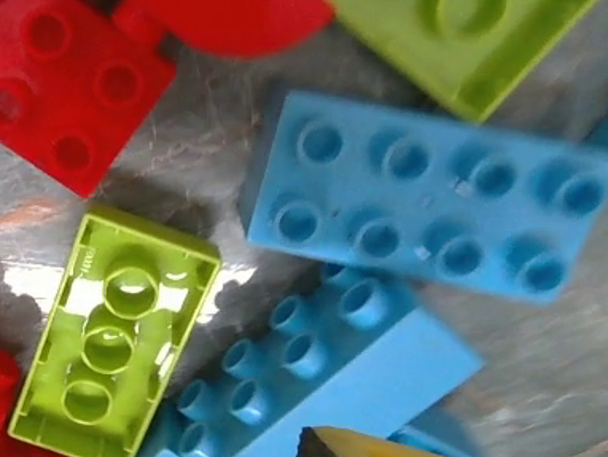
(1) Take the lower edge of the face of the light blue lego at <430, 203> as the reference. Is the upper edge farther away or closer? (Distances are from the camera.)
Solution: closer
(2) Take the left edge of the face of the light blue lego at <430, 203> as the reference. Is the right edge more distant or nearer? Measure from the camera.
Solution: more distant
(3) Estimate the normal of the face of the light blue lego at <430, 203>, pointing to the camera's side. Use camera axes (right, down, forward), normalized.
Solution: x=0.19, y=0.35, z=-0.92
